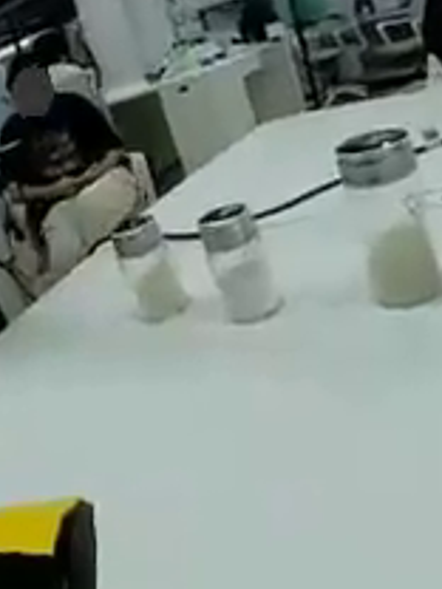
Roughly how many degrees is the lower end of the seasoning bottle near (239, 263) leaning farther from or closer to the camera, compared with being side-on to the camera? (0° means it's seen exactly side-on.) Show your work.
Ends: lower (257, 320); upper (222, 206)
Axis, upper to lower (right, down, forward): x=0.30, y=0.88, z=0.37
Result: 20° farther from the camera
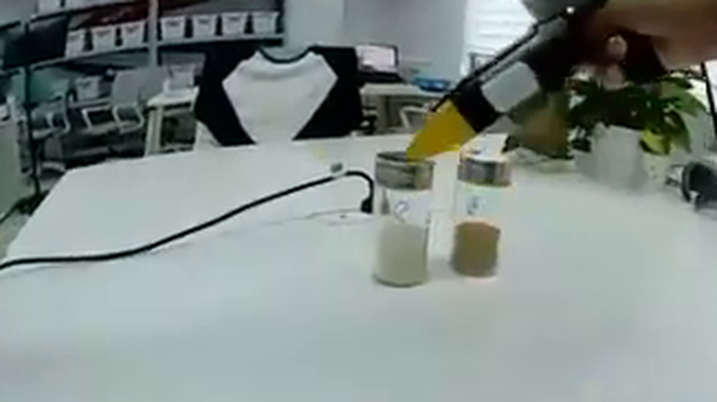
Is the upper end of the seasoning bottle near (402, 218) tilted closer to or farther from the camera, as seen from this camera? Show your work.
Ends: upper (405, 152); lower (399, 284)
Axis, lower to upper (right, down, forward): x=0.01, y=-0.96, z=-0.29
Result: closer to the camera
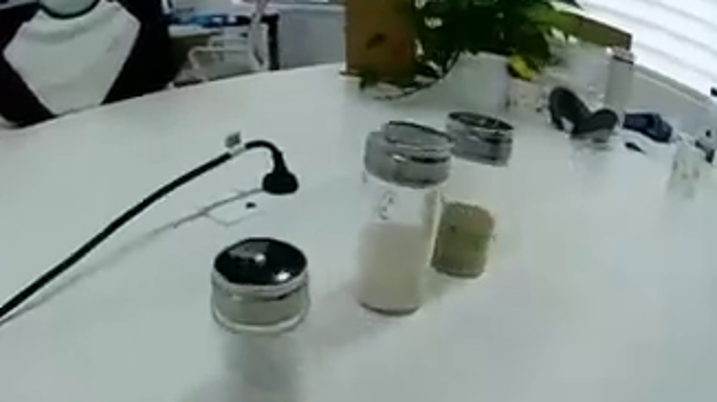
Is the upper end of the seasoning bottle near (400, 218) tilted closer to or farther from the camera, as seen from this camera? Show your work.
Ends: upper (409, 123); lower (386, 313)
Axis, lower to upper (right, down, forward): x=0.07, y=-0.90, z=-0.42
Result: closer to the camera
